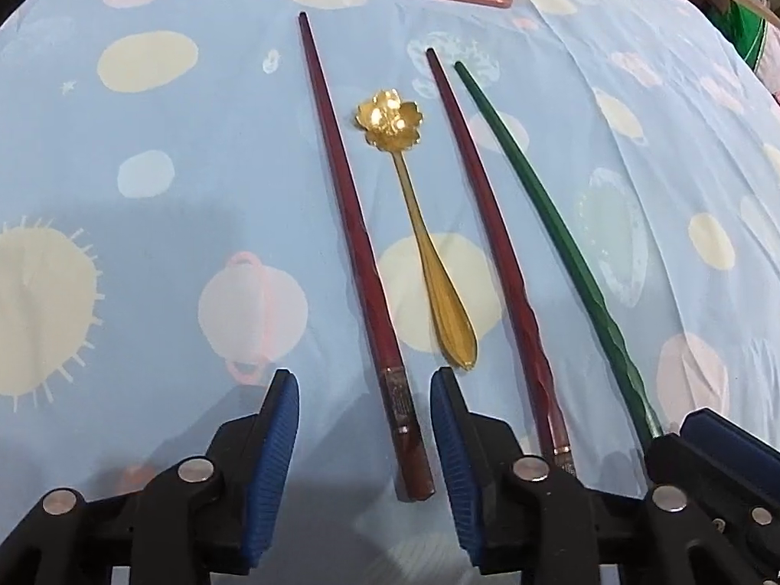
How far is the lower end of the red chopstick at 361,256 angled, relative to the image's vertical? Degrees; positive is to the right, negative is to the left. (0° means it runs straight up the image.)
14
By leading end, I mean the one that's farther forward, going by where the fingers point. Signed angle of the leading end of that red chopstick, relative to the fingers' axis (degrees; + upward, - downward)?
44
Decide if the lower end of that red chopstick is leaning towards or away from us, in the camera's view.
Towards.
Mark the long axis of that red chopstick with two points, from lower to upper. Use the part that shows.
422,500 and 301,12
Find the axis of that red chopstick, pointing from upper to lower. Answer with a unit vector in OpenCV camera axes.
x=0.24, y=0.87, z=-0.42
